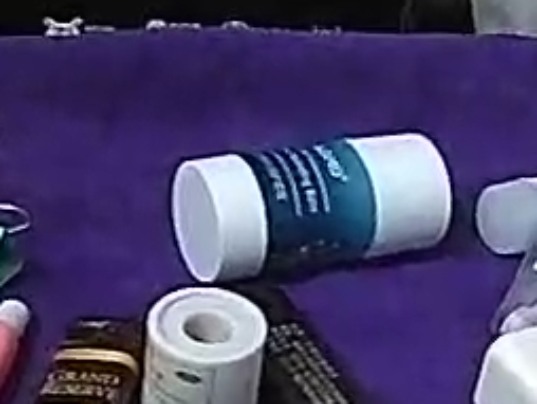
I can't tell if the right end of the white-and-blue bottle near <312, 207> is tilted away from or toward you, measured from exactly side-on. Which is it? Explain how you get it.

Ends: right <453, 185>; left <172, 232>
Axis, left to right (right, down, forward): [0.91, -0.16, 0.38]
Result: Away from me.

